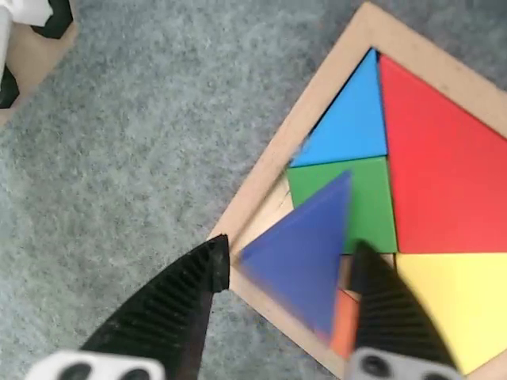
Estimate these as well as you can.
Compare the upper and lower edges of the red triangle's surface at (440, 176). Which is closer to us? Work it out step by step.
Normal (right, down, forward): (-0.29, 0.37, -0.88)
Result: Upper
